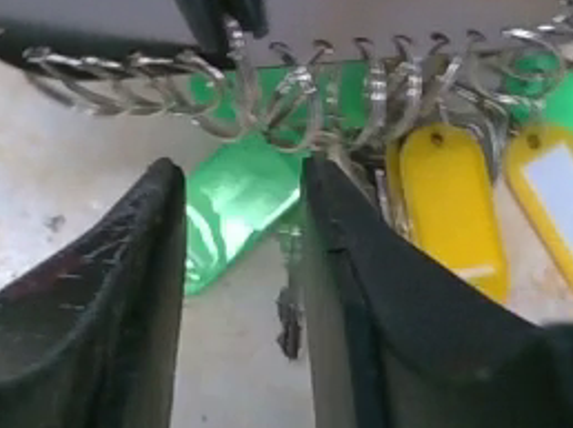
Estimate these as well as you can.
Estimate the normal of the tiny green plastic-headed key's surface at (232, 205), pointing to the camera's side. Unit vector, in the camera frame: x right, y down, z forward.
[0.11, -0.10, -0.99]

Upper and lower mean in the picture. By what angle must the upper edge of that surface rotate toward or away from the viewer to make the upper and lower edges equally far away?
Turn it 6 degrees toward the viewer

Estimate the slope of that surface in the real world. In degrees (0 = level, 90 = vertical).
6 degrees

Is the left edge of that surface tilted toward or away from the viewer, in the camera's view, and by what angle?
3 degrees toward

